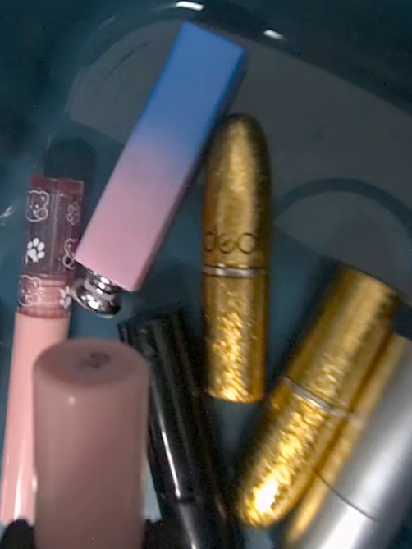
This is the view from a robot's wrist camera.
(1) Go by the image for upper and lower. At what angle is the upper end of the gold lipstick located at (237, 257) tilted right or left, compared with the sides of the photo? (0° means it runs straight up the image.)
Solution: 0 deg
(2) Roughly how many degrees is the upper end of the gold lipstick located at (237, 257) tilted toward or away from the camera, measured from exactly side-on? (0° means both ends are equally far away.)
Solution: 5 deg toward the camera
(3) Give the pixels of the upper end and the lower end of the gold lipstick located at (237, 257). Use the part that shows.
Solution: (238, 115) and (236, 402)
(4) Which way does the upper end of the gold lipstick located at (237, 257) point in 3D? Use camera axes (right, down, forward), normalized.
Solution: [0.01, -0.99, -0.11]
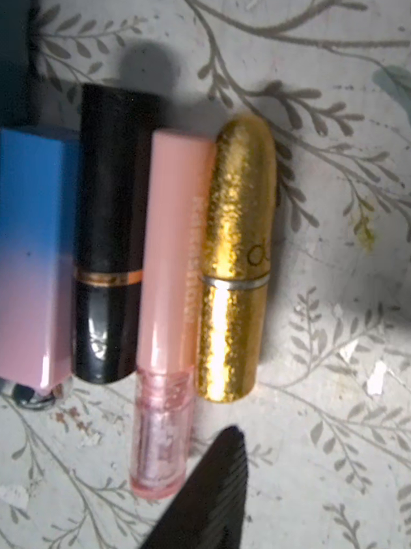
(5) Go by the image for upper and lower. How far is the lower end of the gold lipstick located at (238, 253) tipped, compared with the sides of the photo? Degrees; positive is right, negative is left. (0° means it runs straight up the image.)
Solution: -4
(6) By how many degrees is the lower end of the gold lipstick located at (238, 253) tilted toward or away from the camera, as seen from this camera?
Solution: 17 deg away from the camera
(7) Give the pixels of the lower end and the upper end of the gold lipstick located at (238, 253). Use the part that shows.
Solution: (227, 401) and (247, 114)
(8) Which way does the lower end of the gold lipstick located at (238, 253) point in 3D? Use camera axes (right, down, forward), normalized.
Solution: [-0.04, 0.95, 0.32]
